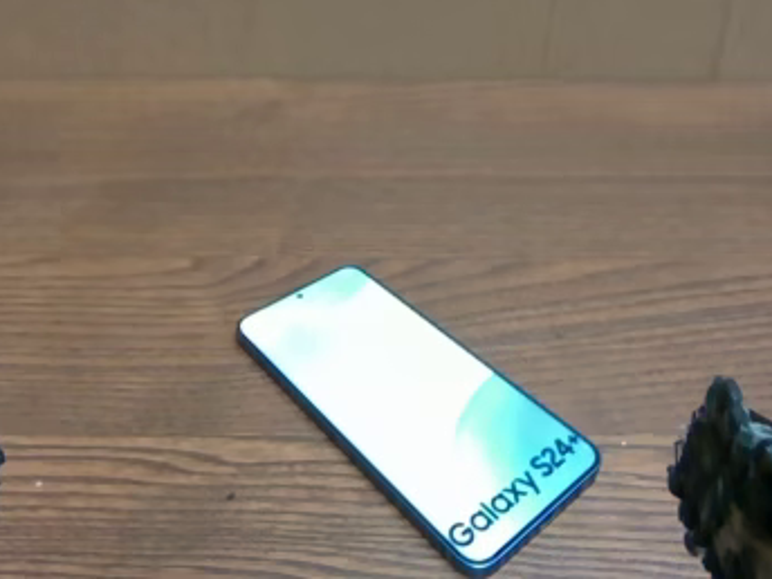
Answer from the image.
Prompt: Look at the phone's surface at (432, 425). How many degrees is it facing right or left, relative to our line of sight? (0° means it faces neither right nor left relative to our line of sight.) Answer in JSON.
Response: {"direction": "right", "degrees": 4}

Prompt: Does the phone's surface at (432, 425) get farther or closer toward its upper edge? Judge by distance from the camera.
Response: farther

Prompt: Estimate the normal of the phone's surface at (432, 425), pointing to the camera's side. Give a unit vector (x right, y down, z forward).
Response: x=0.02, y=-0.77, z=-0.64

